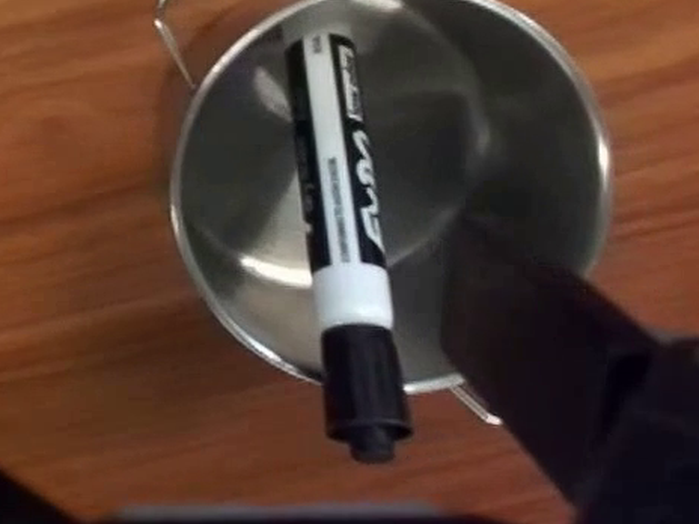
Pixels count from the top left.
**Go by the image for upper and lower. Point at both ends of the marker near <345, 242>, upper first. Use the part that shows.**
<318, 31> and <373, 463>

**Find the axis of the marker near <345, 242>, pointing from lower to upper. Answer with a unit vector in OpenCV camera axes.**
x=-0.09, y=-0.91, z=0.41

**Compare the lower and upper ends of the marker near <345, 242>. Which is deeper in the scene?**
upper

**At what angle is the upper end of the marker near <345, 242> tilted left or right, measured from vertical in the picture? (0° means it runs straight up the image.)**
7° left

